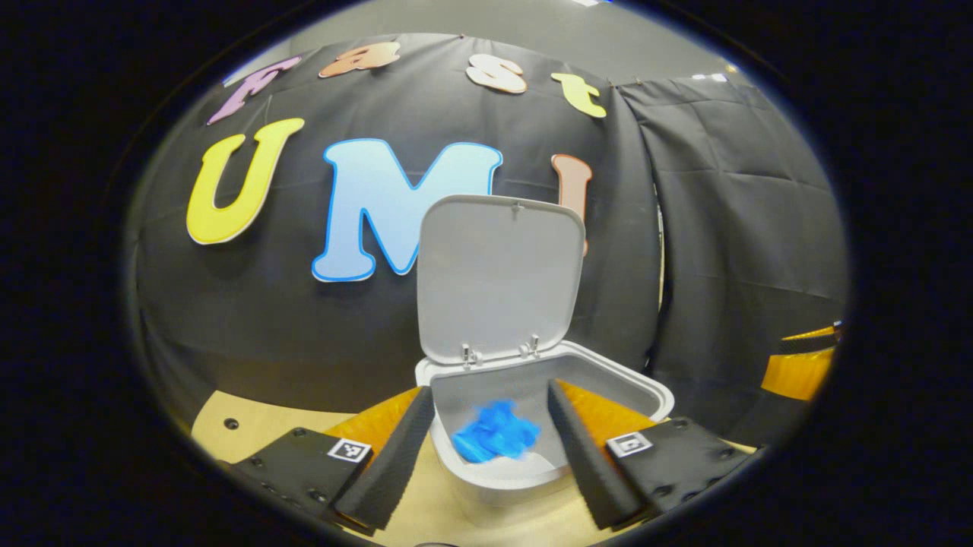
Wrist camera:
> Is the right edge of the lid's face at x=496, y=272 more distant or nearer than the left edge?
more distant
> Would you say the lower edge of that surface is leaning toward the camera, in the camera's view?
nope
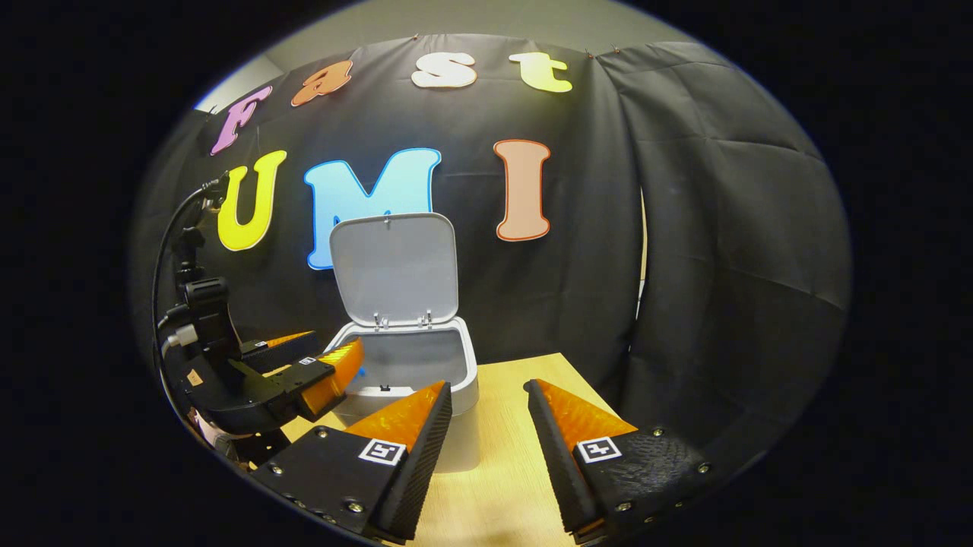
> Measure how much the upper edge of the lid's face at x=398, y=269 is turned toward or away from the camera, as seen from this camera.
toward the camera by 19°
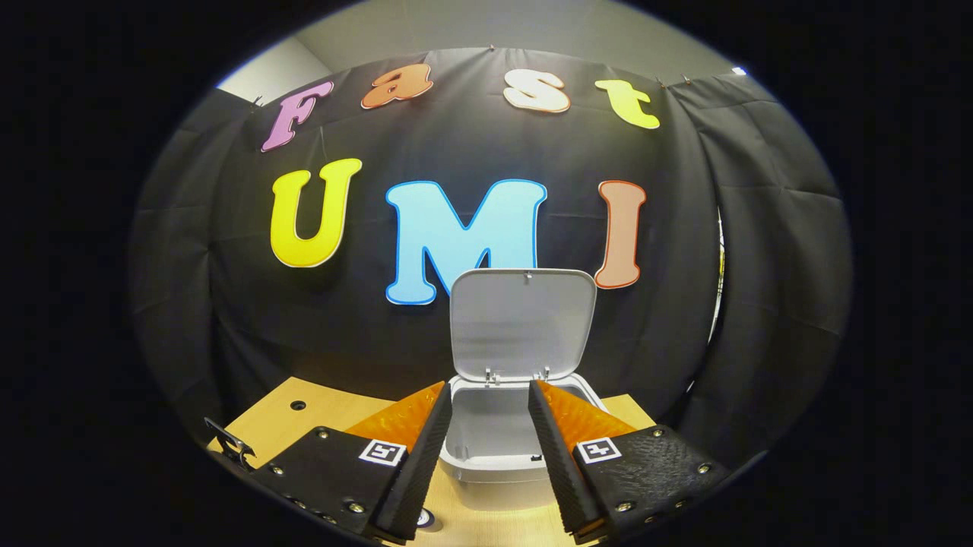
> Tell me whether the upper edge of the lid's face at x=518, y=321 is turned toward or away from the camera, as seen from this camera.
toward the camera
